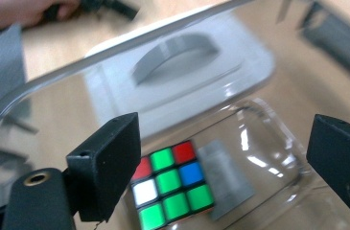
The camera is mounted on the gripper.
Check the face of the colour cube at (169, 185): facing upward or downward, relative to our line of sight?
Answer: Up
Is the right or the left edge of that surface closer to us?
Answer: Right
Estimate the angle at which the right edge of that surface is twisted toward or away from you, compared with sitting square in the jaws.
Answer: Toward by 3°
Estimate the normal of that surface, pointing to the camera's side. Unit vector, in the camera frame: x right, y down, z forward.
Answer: (-0.15, -0.49, -0.86)
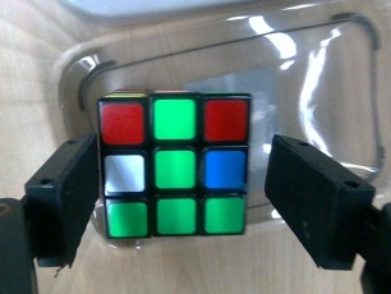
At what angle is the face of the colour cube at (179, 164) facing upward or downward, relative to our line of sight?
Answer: Down by 15°
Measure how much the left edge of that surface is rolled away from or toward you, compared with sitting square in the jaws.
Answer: Away by 3°
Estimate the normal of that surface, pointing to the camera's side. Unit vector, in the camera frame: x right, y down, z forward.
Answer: (0.09, 0.20, -0.98)
